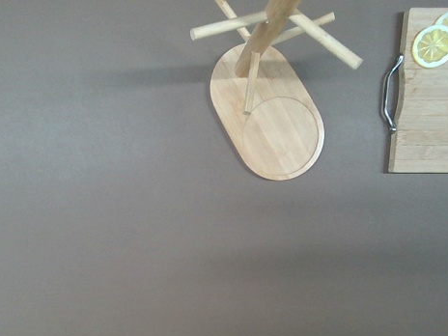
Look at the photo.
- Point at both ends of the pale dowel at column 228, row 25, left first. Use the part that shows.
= column 190, row 35 and column 266, row 15
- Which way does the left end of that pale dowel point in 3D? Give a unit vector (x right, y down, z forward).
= [-0.84, 0.32, -0.44]
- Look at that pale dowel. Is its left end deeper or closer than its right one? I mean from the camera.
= closer
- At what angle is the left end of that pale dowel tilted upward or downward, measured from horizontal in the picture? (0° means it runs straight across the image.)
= downward by 15°
